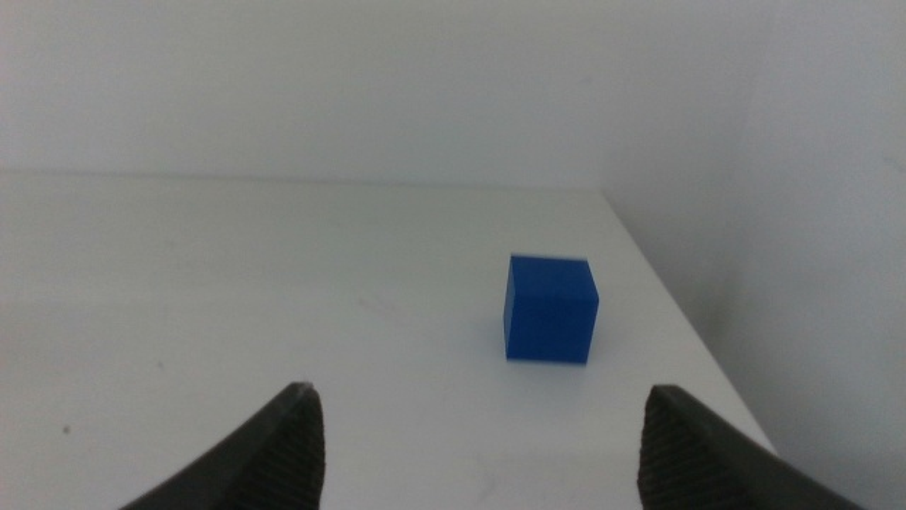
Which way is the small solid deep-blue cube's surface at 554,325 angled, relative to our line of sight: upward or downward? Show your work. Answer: Normal (right, down, forward): [-0.05, 0.52, -0.85]
Result: down
